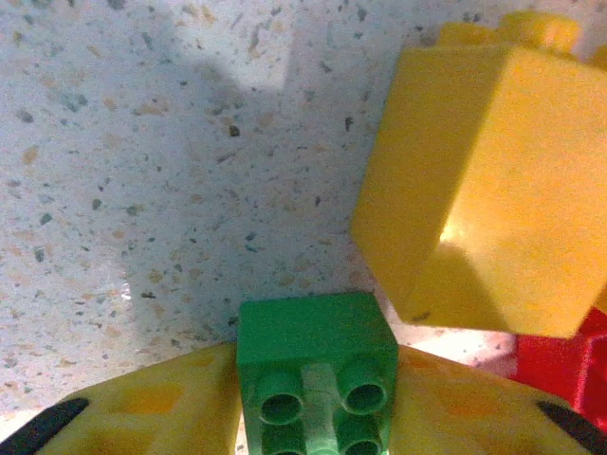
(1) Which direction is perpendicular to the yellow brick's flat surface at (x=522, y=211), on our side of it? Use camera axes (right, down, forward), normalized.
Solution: x=0.13, y=0.41, z=-0.90
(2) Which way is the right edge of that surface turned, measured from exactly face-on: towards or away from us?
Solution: Away from us.
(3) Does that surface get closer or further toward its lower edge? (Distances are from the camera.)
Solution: Further.
